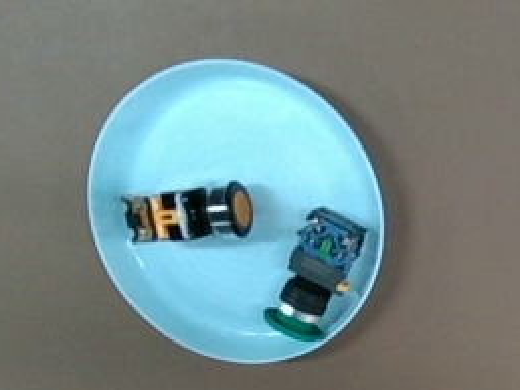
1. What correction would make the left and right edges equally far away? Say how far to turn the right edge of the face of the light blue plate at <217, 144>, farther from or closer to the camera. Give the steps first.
Normal (right, down, forward): [-0.33, 0.10, -0.94]
Result: Turn it farther from the camera by 22°
